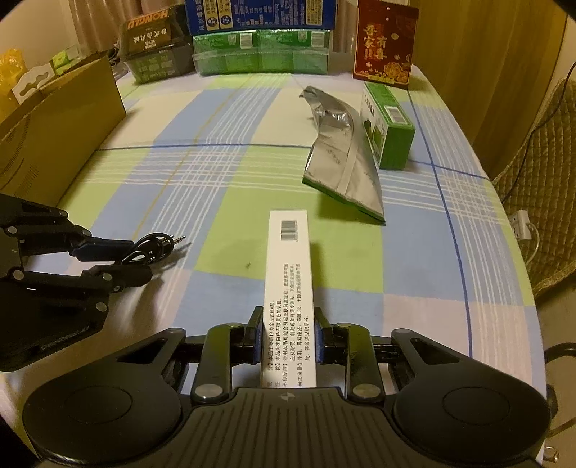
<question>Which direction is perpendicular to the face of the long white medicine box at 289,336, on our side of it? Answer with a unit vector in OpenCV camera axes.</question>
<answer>[-0.07, -0.73, -0.68]</answer>
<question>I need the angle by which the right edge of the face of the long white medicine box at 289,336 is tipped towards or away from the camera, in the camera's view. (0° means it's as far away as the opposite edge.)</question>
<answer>Towards by 4°.</answer>
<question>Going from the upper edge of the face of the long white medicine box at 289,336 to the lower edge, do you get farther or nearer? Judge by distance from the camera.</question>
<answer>Nearer.</answer>
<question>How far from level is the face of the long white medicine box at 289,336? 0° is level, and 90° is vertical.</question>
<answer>11°.</answer>
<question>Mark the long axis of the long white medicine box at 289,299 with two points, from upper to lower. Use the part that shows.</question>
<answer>290,209 and 289,388</answer>
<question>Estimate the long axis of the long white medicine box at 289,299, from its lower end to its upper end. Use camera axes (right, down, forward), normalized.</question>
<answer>[0.01, -0.71, 0.71]</answer>
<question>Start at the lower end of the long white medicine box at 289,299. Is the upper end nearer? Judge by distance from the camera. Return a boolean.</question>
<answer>False</answer>
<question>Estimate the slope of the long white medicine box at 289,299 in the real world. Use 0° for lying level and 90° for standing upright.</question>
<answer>8°.</answer>
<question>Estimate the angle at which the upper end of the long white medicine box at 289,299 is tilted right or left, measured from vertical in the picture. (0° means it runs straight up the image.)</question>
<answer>0°.</answer>
